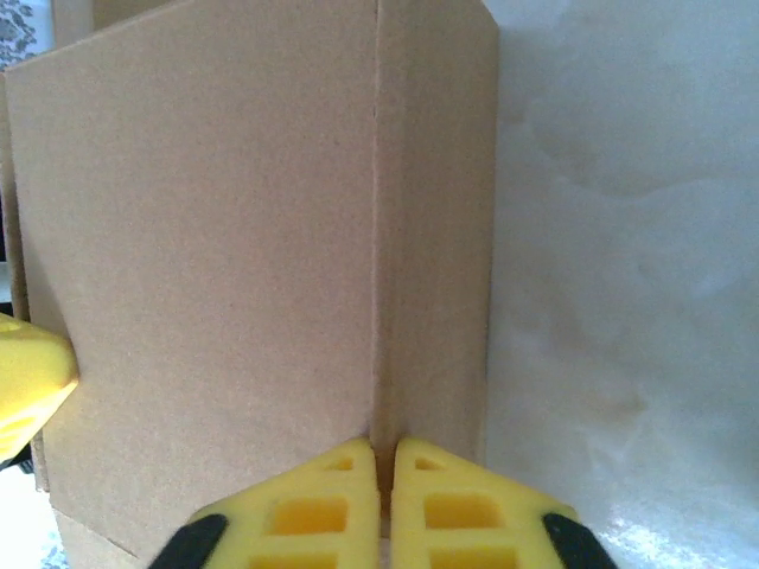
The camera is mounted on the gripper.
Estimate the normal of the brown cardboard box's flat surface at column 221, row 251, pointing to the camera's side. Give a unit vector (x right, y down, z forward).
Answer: (-0.53, 0.13, -0.84)
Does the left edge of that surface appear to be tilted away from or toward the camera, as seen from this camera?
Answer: away
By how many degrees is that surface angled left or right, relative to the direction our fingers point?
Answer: left by 33 degrees
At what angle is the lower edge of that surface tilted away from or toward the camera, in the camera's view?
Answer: away by 7 degrees
